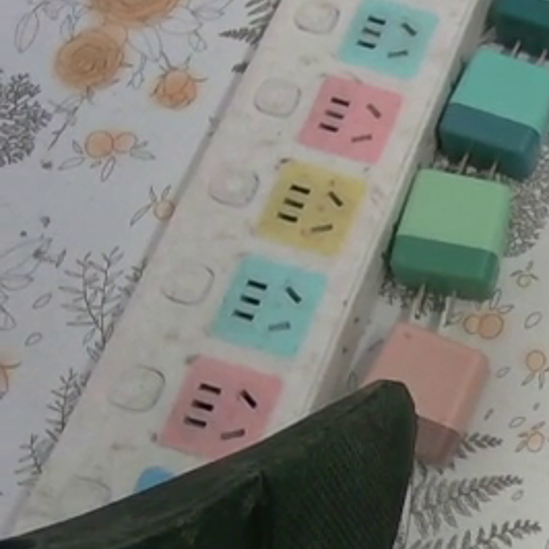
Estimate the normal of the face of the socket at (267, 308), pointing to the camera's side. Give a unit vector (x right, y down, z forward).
(-0.28, -0.32, -0.90)

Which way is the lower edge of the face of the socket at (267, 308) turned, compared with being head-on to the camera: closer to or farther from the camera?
Closer.

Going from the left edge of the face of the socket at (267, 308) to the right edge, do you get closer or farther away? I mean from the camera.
Closer.

